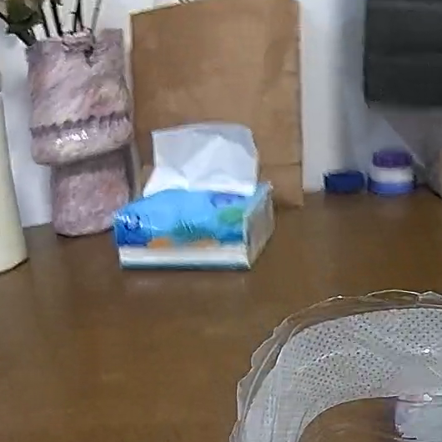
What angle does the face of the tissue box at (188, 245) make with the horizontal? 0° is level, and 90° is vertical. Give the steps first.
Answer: Normal (right, down, forward): [-0.29, 0.35, -0.89]
Up: [-0.11, -0.95, -0.31]
Result: 88°.
